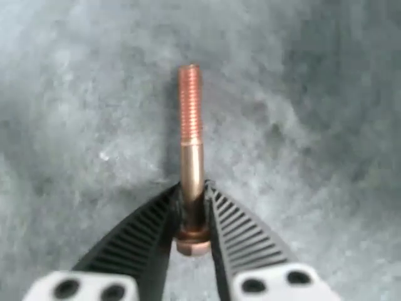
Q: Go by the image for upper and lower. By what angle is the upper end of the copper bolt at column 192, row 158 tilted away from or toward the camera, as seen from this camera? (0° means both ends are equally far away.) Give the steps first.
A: Ends: upper column 189, row 64; lower column 194, row 254
Axis, lower to upper (right, down, forward): x=-0.02, y=-1.00, z=-0.04
Result: toward by 4 degrees
